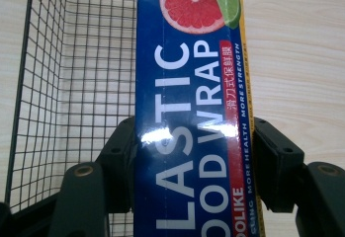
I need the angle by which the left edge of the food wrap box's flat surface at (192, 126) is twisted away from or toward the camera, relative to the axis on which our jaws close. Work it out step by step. Normal (right, down, forward): x=-0.03, y=-0.20, z=-0.98
Line between the fingertips: x=1.00, y=0.00, z=0.00
Result: 2 degrees away
